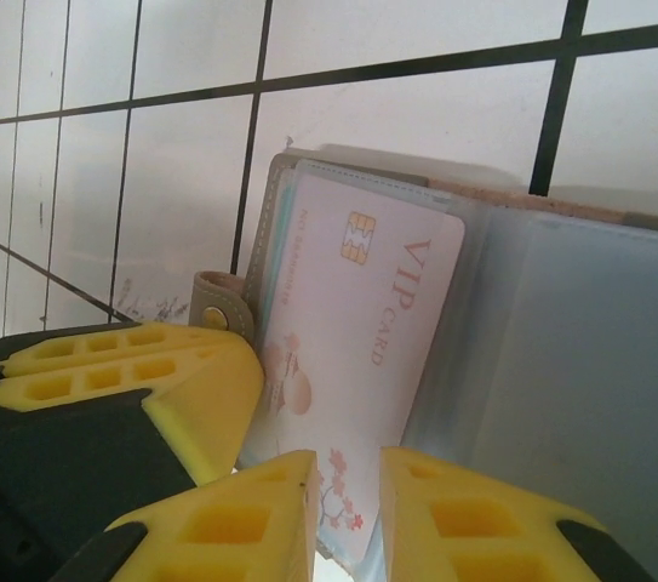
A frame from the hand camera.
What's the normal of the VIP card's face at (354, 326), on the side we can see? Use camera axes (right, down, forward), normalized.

(-0.71, -0.03, -0.70)

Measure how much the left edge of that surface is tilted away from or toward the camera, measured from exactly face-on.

42° away from the camera

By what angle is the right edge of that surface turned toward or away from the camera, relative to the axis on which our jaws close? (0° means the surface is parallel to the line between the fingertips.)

43° toward the camera

